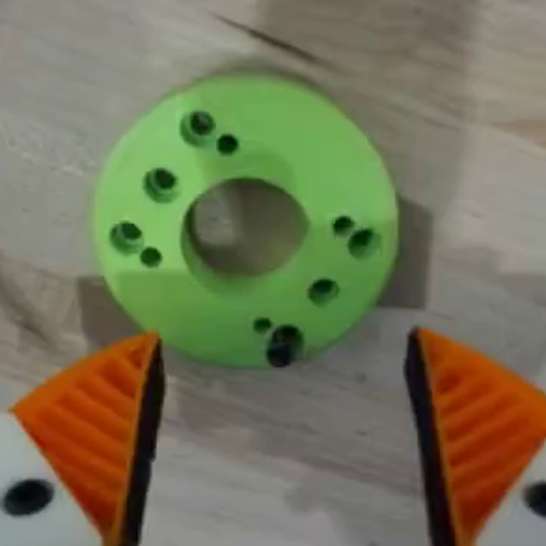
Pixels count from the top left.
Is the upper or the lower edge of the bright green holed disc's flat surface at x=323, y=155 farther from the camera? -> Lower.
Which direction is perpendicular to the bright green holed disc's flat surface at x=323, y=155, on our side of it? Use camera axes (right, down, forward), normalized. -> (0.04, 0.39, -0.92)
